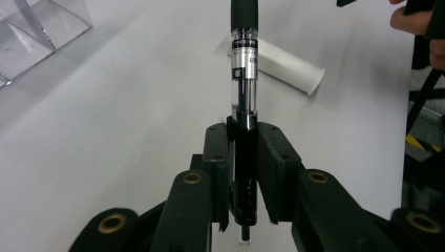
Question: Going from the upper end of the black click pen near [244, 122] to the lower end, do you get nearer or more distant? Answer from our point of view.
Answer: More distant.

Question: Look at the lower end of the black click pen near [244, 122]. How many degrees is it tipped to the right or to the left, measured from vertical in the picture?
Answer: 0°.

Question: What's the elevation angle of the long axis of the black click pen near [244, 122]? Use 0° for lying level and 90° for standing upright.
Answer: 37°.

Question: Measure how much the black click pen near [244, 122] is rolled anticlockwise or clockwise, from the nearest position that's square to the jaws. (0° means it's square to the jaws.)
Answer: 1° anticlockwise.

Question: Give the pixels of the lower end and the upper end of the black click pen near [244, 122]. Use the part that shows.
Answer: [243, 244] and [244, 0]

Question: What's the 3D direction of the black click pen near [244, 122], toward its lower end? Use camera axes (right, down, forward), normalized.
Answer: x=0.01, y=0.99, z=0.17

